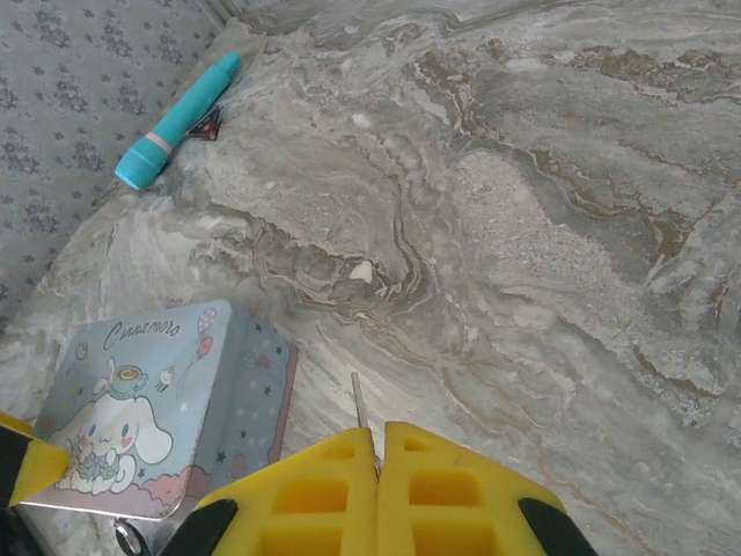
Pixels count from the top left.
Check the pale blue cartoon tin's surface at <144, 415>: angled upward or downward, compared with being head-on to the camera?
up
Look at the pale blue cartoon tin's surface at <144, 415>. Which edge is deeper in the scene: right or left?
left
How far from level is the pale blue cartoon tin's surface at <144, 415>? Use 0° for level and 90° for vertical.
1°
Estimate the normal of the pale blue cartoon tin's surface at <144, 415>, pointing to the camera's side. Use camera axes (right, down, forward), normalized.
[-0.46, -0.47, -0.75]
